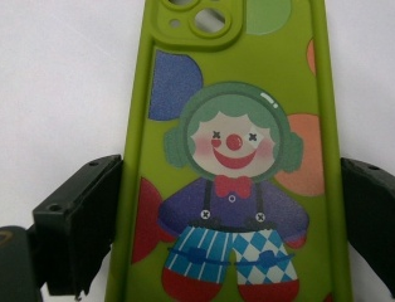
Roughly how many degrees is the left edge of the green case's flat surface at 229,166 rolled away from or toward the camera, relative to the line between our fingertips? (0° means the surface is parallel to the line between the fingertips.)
0 deg
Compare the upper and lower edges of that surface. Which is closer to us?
the lower edge
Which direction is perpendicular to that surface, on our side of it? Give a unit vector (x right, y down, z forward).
[-0.01, -0.29, -0.96]
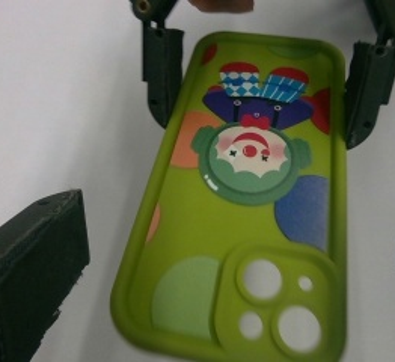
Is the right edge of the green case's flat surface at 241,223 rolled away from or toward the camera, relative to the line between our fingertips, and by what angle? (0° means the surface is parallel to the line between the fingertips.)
5 deg toward the camera
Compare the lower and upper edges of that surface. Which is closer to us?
the lower edge
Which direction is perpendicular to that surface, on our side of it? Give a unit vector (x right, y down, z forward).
[-0.12, -0.49, -0.86]
